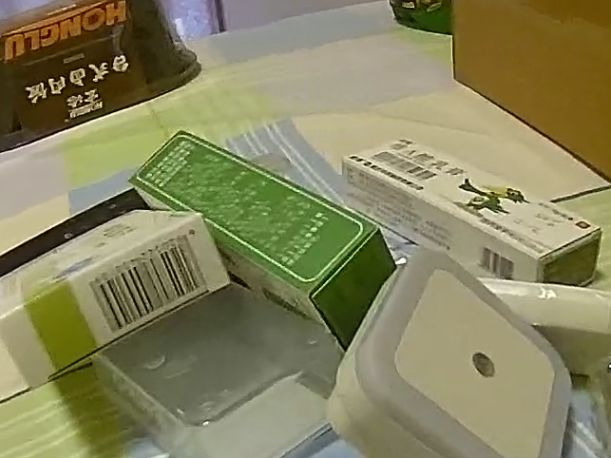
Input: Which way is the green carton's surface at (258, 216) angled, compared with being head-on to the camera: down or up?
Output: up
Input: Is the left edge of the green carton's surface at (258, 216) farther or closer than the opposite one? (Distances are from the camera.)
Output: farther
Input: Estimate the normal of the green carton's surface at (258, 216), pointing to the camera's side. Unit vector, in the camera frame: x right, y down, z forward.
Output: (-0.35, -0.64, -0.68)
